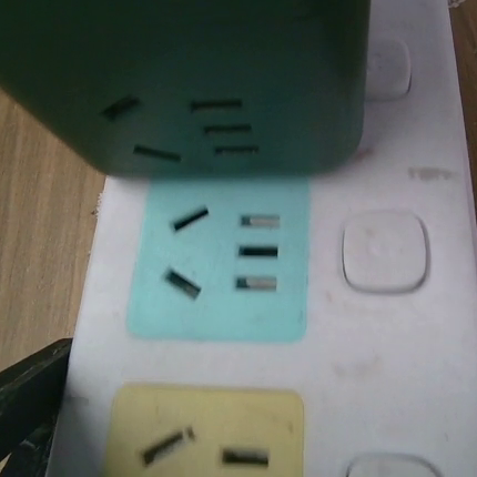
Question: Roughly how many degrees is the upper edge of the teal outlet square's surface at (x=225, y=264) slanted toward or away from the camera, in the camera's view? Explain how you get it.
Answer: Normal (right, down, forward): x=-0.20, y=-0.30, z=-0.93
Result: Away by 15°.

